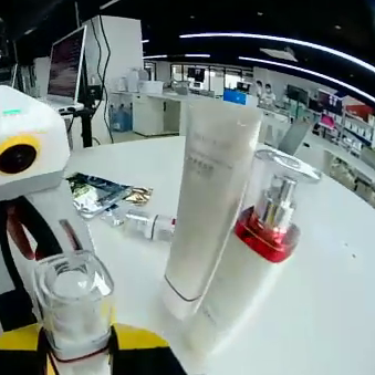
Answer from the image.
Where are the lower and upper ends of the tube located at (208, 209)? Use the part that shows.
(170, 314) and (227, 99)

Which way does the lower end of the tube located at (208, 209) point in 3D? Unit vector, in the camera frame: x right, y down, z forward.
(-0.19, 0.92, 0.35)

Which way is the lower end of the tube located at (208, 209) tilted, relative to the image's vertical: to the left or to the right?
Left.

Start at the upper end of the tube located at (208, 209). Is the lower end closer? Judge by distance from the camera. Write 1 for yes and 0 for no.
0

